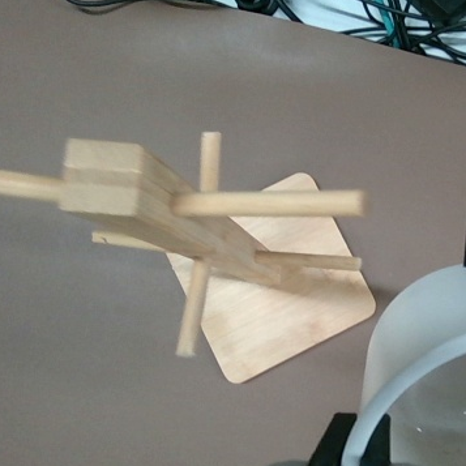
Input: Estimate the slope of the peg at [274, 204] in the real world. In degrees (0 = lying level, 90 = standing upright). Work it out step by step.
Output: Ends: right [367, 202]; left [174, 205]
Axis, left to right (right, down, forward): x=0.79, y=0.00, z=-0.61
Up: x=-0.23, y=-0.18, z=-0.96
Result: 23 degrees
